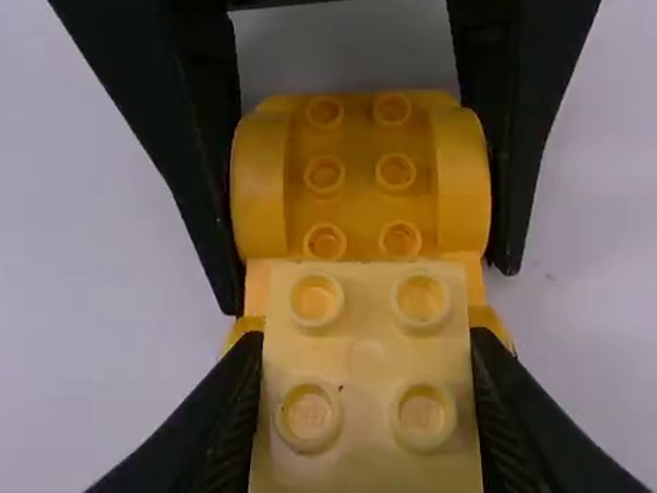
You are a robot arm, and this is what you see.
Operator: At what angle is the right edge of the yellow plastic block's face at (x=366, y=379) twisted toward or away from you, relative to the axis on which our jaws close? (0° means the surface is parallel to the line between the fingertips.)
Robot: 0°
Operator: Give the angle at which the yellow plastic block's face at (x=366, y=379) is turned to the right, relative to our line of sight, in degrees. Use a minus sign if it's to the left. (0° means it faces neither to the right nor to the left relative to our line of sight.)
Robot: -1
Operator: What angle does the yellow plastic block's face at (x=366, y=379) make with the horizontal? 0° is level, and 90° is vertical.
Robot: 4°
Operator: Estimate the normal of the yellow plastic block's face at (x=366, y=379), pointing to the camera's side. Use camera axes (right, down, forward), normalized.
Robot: (-0.07, -0.35, -0.93)
